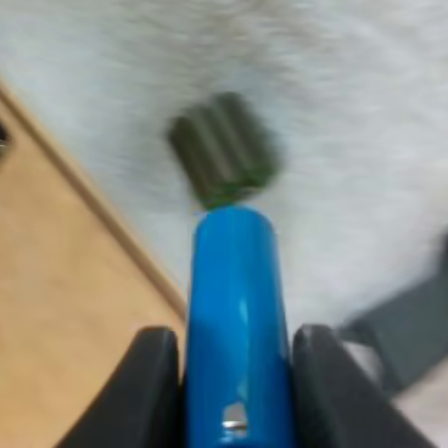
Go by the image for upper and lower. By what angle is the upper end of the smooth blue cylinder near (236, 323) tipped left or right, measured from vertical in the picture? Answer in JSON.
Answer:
{"direction": "none", "degrees": 0}
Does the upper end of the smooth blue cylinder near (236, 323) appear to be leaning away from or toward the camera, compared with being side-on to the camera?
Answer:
away
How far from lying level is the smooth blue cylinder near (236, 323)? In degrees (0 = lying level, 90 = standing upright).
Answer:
45 degrees
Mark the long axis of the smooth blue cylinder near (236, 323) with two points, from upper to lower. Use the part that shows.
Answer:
(235, 207) and (236, 447)
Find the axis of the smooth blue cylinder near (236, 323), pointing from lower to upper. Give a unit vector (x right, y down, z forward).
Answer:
[0.02, -0.54, 0.84]
